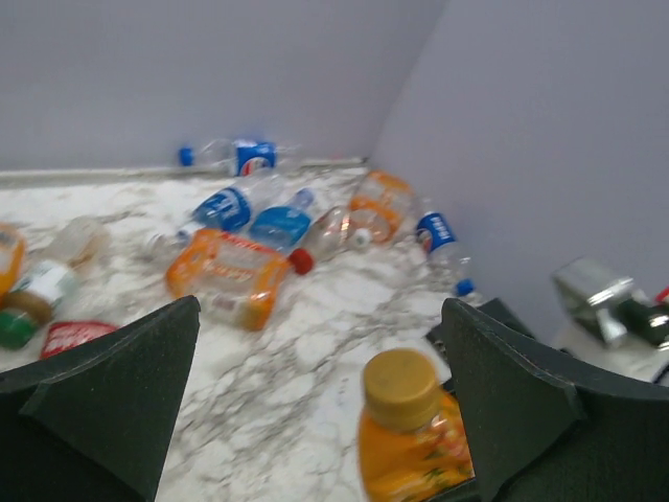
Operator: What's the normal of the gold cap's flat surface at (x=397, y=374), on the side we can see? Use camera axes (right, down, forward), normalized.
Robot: (-0.15, -0.87, -0.47)
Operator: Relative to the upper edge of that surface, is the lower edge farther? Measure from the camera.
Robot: Nope.
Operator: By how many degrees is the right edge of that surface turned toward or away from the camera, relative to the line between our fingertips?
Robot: 8 degrees toward.
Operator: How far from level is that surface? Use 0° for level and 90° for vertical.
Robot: 33 degrees.
